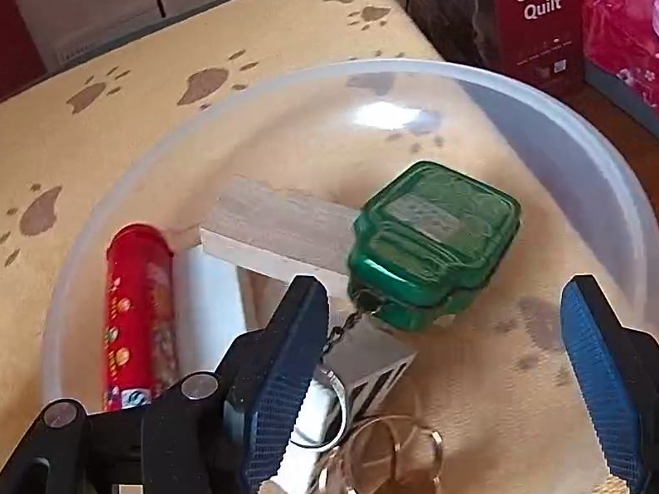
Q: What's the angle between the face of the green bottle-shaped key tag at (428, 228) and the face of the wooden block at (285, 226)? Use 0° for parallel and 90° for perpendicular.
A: 10 degrees
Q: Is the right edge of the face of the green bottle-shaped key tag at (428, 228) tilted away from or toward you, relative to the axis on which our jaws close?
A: away
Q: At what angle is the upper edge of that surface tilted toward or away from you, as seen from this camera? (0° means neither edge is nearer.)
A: 39 degrees away
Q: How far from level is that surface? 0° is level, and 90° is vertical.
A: 18 degrees
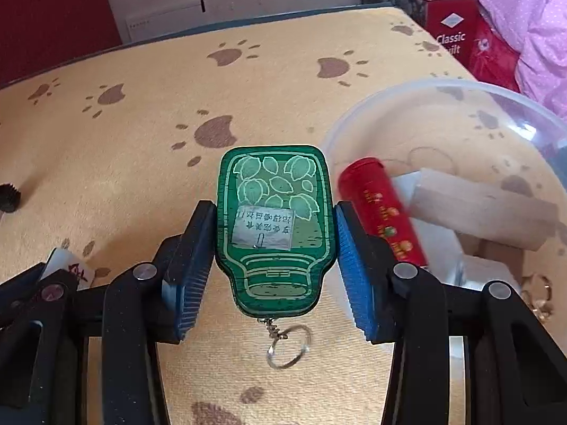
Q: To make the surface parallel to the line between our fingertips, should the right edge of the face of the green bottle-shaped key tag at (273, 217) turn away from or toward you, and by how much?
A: turn it 2 degrees away from me
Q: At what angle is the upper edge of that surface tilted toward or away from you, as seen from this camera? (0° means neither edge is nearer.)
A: 21 degrees away
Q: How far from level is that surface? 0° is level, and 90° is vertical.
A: 13 degrees
